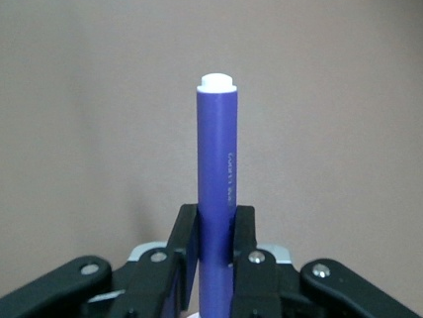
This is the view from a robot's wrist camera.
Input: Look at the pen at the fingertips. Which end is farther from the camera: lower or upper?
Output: the lower end
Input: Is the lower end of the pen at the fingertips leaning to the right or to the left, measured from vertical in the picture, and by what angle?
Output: to the left by 1 degree
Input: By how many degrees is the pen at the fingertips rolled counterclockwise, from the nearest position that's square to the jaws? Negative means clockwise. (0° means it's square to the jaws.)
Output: -2
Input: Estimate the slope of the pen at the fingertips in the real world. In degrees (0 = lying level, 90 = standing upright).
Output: 30 degrees
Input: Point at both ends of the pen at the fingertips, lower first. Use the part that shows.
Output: (215,317) and (218,73)
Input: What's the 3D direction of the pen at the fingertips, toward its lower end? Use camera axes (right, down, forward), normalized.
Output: x=0.00, y=0.95, z=0.30
